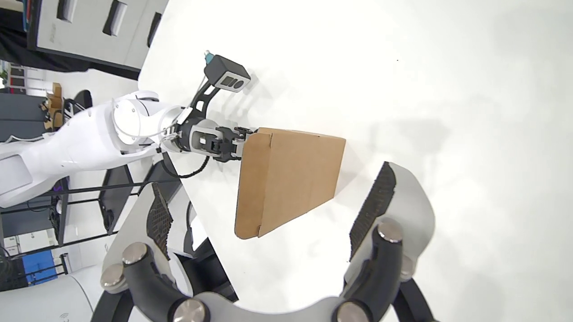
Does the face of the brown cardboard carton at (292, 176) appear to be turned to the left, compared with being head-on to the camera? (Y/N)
N
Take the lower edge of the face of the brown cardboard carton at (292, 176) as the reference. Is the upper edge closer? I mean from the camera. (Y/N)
Y
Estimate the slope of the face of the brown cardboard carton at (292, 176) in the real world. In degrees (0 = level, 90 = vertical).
89 degrees
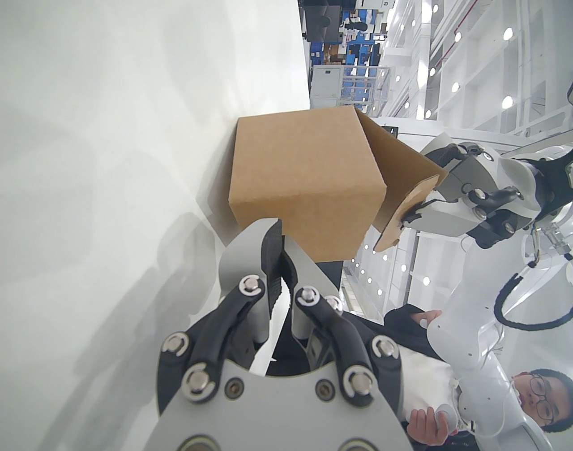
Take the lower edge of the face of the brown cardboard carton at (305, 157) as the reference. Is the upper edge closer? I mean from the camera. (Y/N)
N
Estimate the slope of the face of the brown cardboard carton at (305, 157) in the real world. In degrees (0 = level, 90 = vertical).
88 degrees
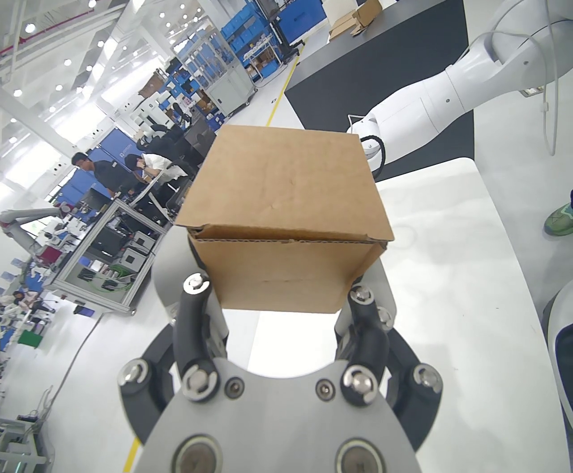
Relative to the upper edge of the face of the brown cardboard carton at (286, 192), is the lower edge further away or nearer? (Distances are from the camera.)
nearer
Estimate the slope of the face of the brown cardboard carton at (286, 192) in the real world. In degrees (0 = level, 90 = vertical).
38 degrees
